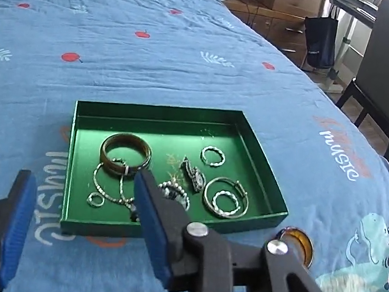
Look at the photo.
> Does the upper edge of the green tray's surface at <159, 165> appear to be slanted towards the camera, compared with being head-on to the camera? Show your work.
Normal (right, down, forward): x=0.29, y=-0.69, z=-0.66
Result: nope
